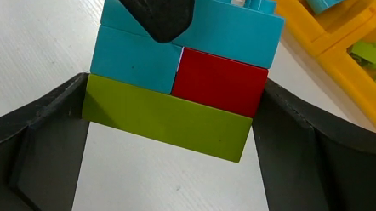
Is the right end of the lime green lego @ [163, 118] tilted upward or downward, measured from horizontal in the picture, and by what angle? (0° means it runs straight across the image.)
down by 17 deg
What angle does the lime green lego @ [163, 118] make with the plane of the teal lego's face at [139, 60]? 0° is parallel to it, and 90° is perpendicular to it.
1 deg
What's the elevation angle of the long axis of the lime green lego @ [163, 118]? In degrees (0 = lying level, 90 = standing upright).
6 deg
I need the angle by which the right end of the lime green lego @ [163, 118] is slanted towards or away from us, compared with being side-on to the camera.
0 deg
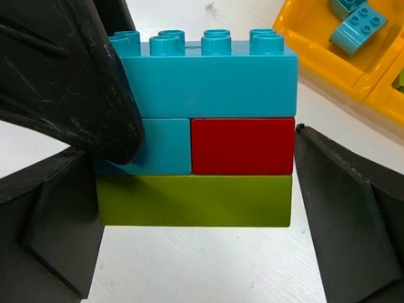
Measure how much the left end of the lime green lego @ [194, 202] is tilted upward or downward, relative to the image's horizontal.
0 deg
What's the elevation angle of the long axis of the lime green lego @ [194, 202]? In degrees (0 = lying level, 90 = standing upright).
3 deg
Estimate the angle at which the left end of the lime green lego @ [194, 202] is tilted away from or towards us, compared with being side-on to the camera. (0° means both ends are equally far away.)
away by 6 deg
